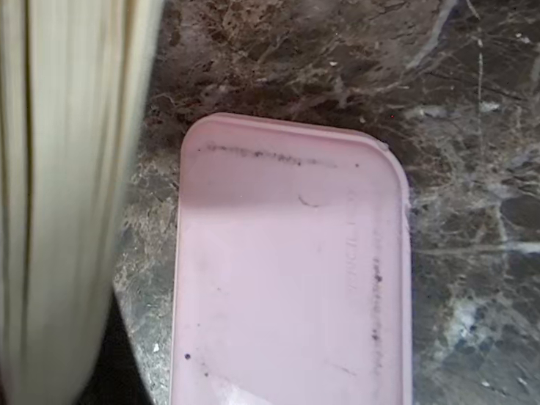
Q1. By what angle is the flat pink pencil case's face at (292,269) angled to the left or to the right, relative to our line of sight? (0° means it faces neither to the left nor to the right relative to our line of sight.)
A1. 5 degrees to the left.

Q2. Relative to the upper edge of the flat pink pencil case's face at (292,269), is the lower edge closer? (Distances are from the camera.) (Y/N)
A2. N

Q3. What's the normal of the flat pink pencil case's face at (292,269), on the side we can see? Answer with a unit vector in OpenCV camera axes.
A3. [-0.10, 0.17, -0.98]

